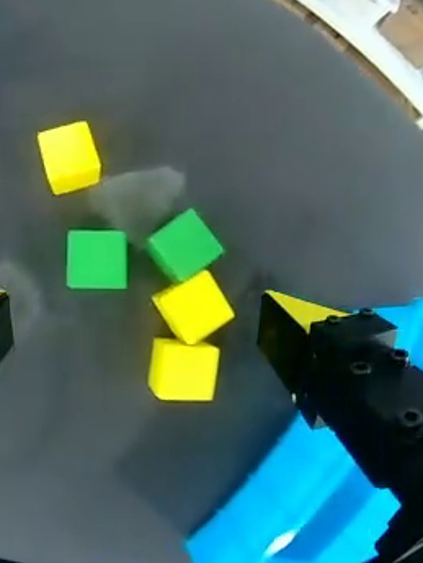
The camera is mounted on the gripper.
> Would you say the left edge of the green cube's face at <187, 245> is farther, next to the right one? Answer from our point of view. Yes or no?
no
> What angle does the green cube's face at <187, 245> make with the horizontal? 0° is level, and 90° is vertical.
2 deg
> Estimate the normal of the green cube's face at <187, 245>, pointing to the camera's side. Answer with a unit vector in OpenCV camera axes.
(0.28, 0.01, -0.96)
